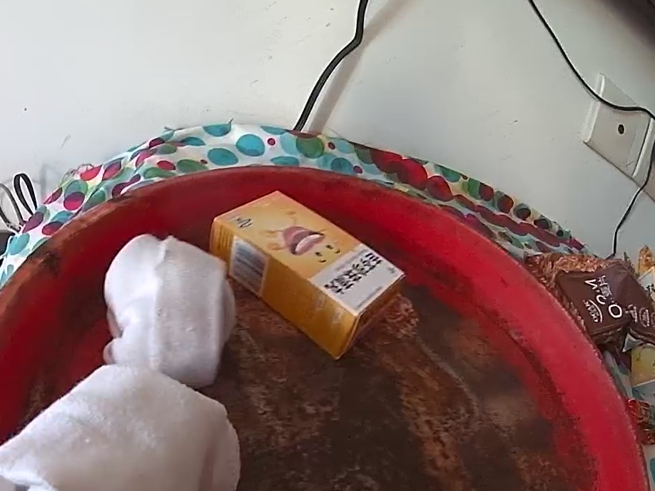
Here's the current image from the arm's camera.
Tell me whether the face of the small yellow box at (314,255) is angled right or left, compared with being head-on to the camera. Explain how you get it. Normal (right, down, forward): [0.26, -0.79, -0.55]
Result: Right.
